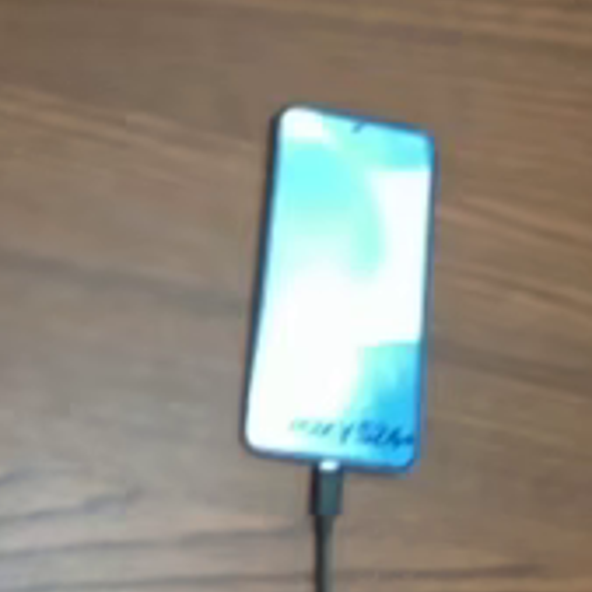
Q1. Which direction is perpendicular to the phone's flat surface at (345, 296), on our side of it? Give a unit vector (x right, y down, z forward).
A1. (0.31, -0.28, -0.91)

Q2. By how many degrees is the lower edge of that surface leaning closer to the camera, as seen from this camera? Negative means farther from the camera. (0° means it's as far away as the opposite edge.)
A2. 17

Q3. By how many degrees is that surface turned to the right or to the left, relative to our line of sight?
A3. To the right by 21°.

